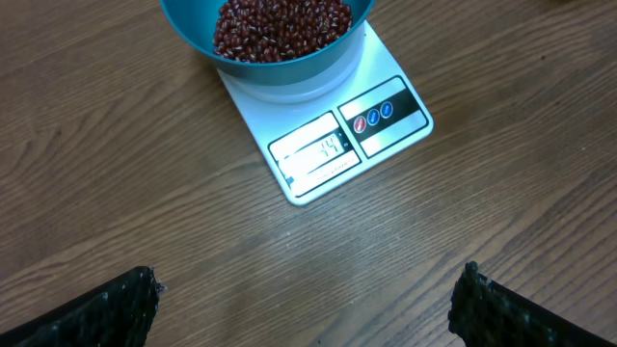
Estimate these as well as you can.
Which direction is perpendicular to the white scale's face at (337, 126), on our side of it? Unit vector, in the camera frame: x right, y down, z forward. (0.01, -0.15, -0.99)
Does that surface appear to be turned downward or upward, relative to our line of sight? Up.
